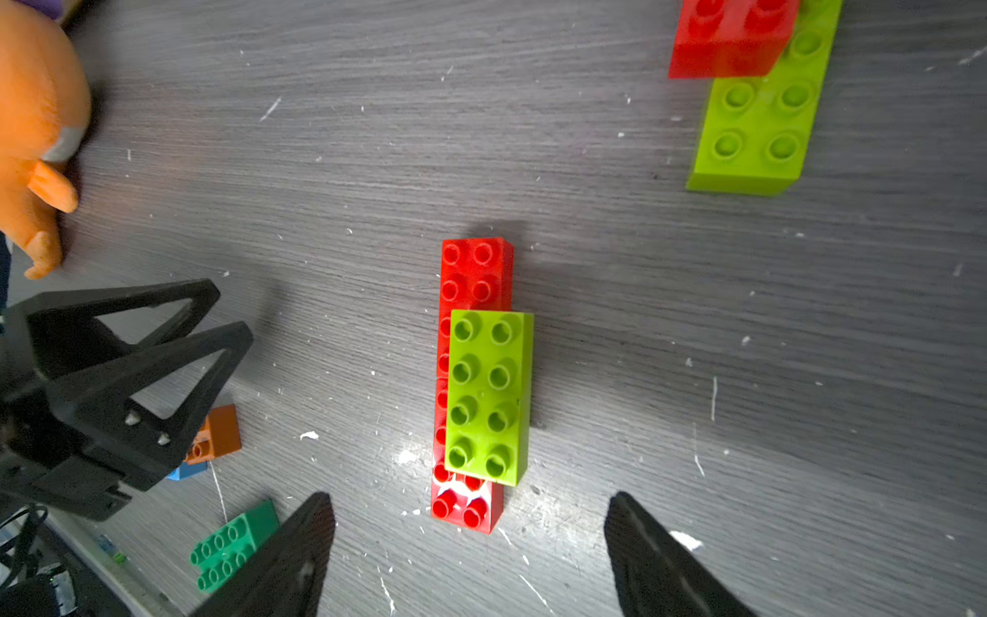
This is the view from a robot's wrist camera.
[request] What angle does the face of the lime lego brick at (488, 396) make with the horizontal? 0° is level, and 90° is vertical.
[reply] 3°
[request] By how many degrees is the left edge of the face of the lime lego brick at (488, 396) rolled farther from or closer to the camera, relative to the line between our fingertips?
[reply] farther by 21°
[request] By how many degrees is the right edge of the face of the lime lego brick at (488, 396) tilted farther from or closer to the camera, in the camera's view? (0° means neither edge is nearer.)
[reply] closer by 19°
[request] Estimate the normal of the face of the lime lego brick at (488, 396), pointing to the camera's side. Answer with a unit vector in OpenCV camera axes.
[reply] (-0.31, -0.04, -0.95)
